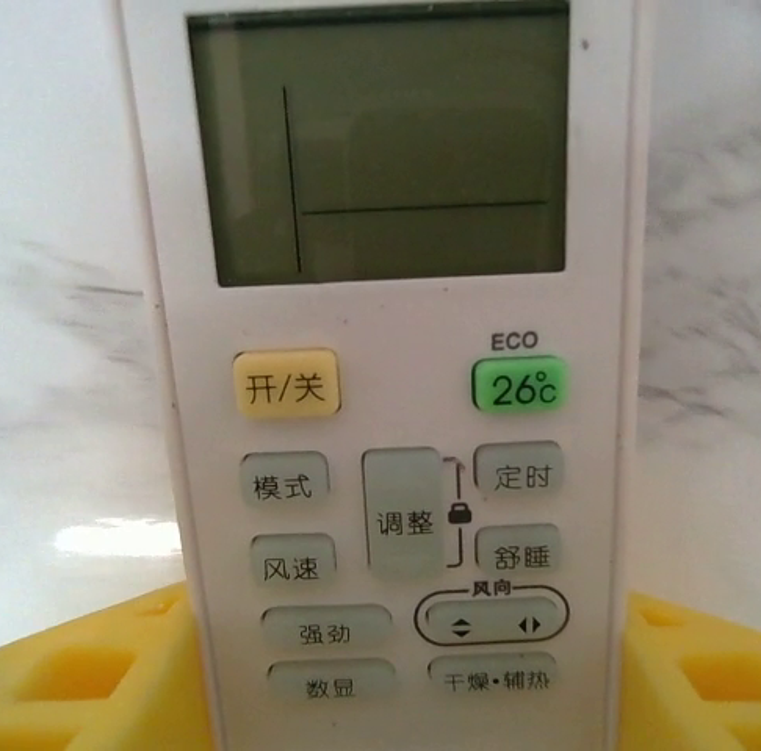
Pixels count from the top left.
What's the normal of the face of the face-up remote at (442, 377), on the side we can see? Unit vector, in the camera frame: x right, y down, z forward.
[-0.06, 0.24, -0.97]
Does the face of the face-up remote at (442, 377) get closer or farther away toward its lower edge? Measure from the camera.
Farther away
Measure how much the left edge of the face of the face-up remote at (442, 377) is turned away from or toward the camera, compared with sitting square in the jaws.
0 degrees
